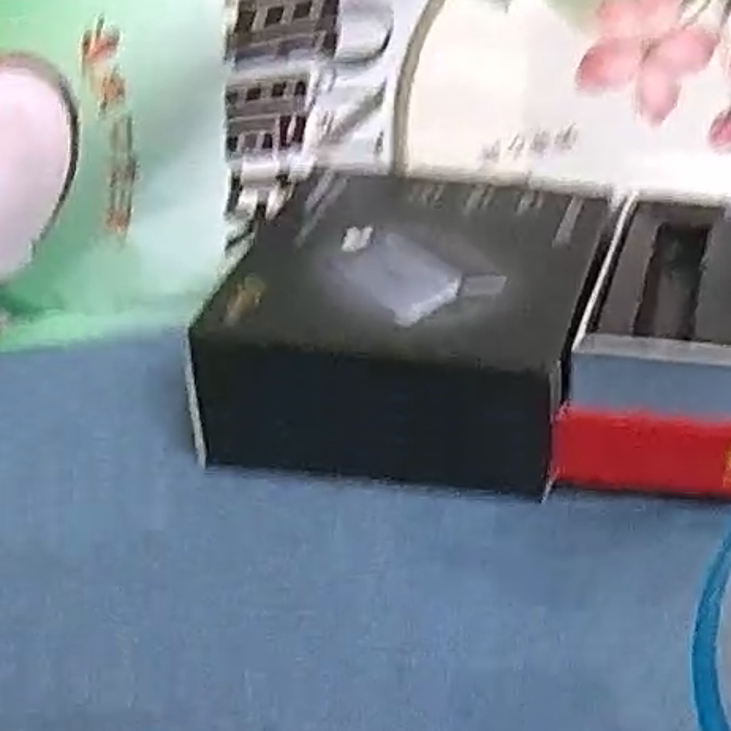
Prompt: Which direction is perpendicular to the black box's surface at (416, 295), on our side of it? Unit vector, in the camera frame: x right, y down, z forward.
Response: (-0.05, -0.82, -0.57)

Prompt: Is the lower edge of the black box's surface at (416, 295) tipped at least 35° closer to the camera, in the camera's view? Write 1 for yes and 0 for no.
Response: 1

